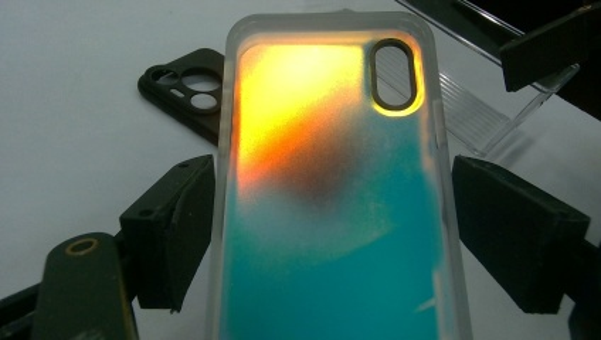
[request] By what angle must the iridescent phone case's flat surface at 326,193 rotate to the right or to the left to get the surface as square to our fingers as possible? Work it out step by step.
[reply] Normal (right, down, forward): x=-0.04, y=-0.28, z=-0.96
Fingers: x=0.00, y=-0.30, z=0.95
Result: turn it right by 3°
